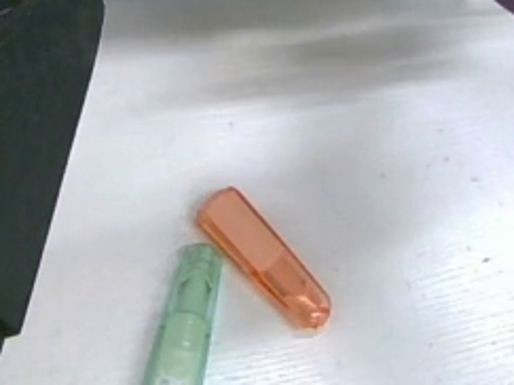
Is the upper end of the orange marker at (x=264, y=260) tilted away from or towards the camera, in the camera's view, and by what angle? Away from the camera by 7°.
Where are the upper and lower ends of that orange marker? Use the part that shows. (x=208, y=199) and (x=323, y=323)
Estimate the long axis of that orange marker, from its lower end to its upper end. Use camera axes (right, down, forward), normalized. x=-0.70, y=-0.69, z=0.18
